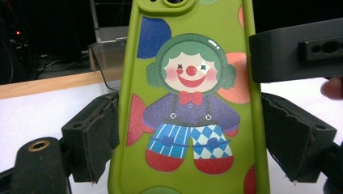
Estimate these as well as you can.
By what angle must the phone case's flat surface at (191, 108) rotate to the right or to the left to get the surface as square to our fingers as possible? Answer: Turn it 8° to the right
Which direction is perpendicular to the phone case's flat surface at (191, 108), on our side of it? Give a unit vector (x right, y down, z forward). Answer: x=-0.12, y=-0.18, z=-0.98
